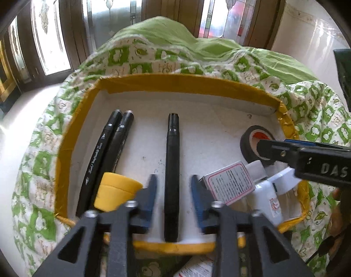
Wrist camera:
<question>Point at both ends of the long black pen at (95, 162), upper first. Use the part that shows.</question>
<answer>(118, 109) and (80, 217)</answer>
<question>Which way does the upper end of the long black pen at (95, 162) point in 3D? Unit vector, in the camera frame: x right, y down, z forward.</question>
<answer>[0.13, -0.83, 0.54]</answer>
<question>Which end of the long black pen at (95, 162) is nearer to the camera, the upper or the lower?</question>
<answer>the lower end</answer>
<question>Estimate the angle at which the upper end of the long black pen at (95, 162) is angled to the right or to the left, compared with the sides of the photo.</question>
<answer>to the right by 20 deg</answer>
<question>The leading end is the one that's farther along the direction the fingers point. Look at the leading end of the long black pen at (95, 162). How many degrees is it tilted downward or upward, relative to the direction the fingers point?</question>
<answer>upward by 44 deg</answer>
